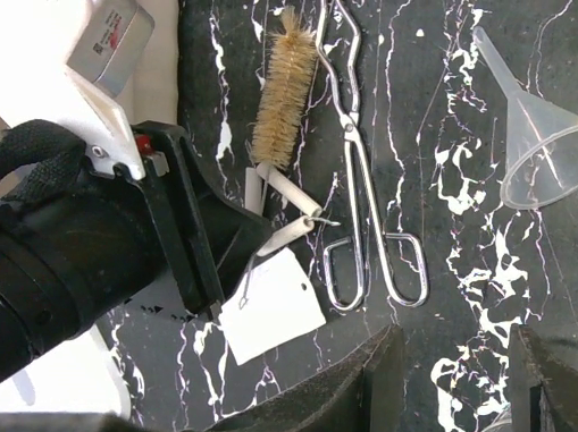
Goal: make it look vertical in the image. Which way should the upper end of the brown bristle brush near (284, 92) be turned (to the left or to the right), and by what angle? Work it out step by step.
Ends: upper (304, 13); lower (266, 166)
Result: turn it 14 deg to the left
